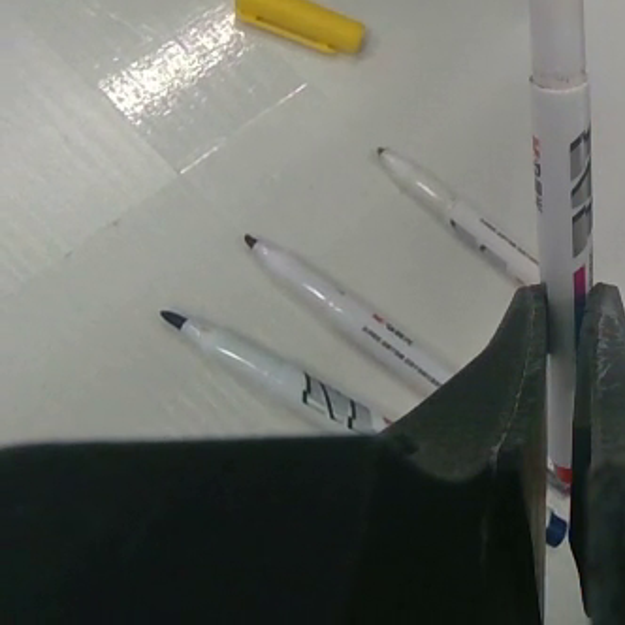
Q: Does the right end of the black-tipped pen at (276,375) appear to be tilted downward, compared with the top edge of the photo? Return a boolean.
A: true
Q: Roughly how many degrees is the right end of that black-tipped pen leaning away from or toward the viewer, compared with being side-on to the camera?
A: toward the viewer by 2 degrees
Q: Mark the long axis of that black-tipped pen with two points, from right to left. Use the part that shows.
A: (383,435) and (162,311)
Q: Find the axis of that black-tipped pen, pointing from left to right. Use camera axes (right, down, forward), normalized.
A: (0.84, 0.54, -0.04)
